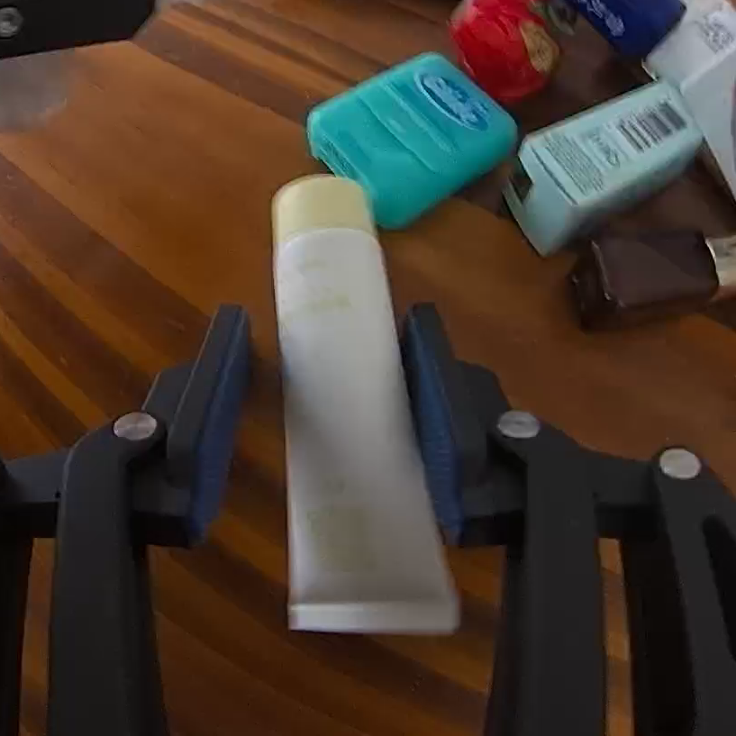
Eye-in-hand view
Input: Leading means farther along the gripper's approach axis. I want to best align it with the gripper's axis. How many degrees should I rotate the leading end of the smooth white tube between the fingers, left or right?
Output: turn it 5 degrees right
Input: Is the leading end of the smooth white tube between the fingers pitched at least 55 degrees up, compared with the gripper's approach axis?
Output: no
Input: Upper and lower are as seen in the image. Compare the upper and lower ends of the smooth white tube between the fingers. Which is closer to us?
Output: lower
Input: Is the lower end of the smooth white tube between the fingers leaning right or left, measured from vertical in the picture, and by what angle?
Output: 6 degrees right
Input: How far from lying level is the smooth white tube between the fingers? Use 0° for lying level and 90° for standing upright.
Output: 8 degrees
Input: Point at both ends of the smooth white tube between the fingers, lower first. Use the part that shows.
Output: (x=374, y=646) and (x=323, y=174)
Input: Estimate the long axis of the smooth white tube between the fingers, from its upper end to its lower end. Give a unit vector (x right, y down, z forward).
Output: (0.12, 0.91, -0.39)
